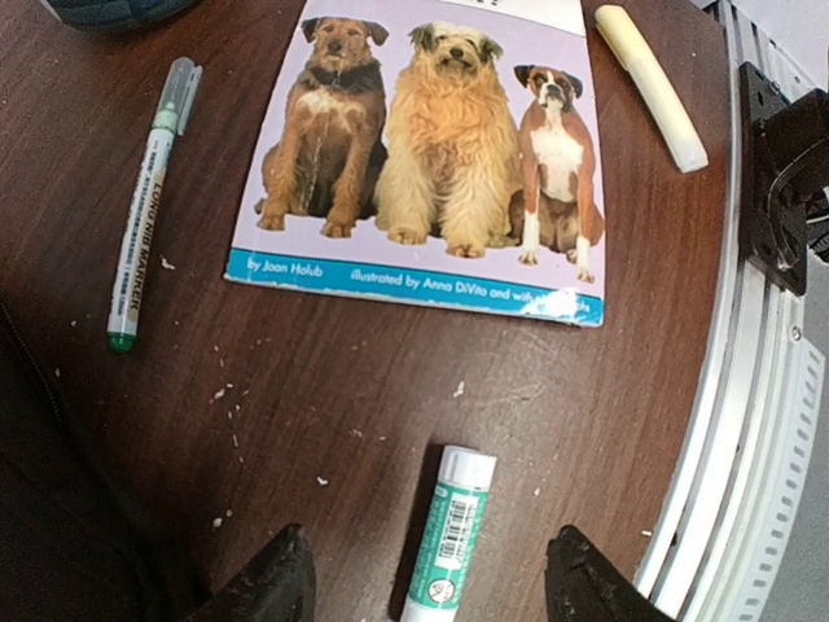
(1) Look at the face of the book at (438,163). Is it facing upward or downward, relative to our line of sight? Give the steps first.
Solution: Normal (right, down, forward): [0.11, -0.19, -0.98]
Result: up
